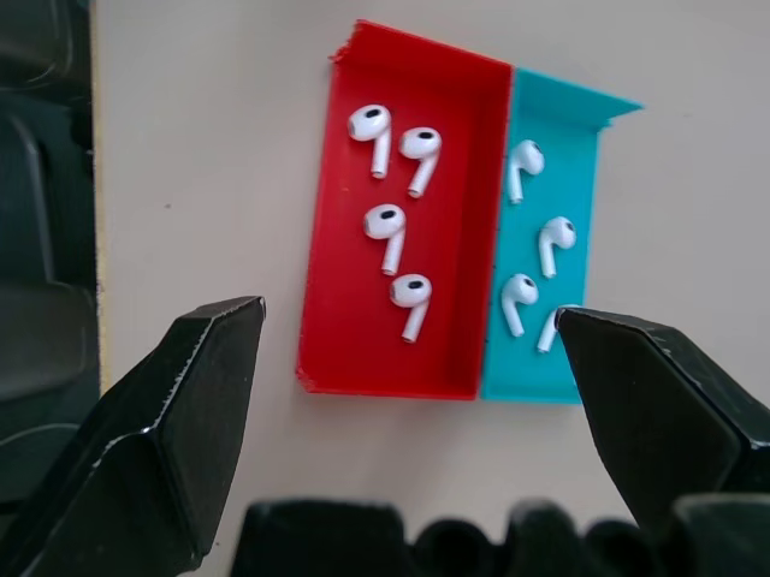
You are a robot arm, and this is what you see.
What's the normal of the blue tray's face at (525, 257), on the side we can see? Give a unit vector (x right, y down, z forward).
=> x=0.30, y=-0.02, z=-0.95
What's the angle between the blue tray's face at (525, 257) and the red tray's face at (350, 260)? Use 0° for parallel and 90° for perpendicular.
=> 2°
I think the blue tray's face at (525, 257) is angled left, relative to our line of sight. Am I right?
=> Nope
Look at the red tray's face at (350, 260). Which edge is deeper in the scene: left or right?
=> Right
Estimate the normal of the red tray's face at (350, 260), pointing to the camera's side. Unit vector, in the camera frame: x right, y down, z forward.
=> x=0.28, y=0.01, z=-0.96
